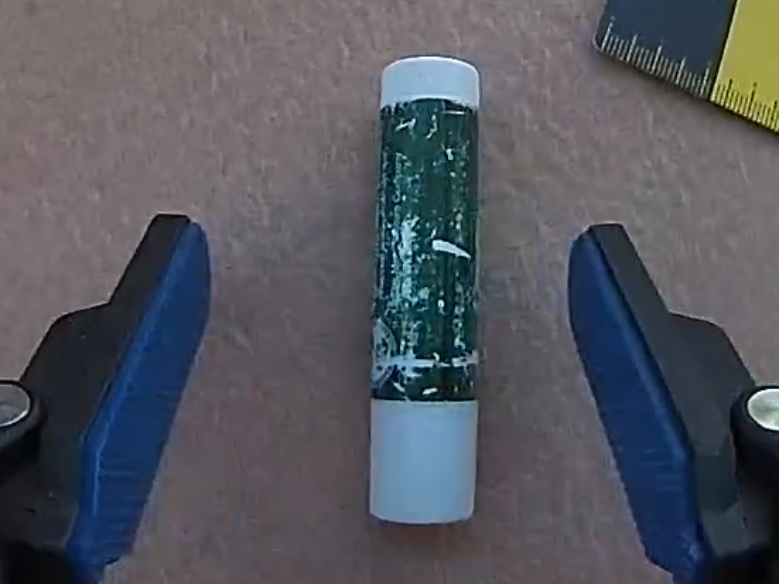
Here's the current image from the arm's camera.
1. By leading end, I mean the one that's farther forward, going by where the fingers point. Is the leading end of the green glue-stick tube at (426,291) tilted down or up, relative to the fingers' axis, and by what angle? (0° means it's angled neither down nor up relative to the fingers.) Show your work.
Ends: upper (429,57); lower (420,524)
Axis, lower to upper (right, down, forward): [0.03, -1.00, 0.06]
Fingers: [-0.01, -0.56, 0.83]
Result: 53 degrees up
